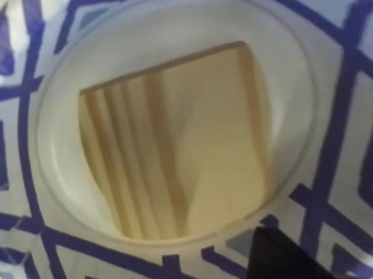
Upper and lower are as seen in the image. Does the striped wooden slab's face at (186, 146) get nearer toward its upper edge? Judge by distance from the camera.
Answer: yes
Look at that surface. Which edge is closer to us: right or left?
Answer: the left edge
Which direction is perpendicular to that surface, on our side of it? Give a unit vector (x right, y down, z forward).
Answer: x=0.22, y=0.34, z=-0.91
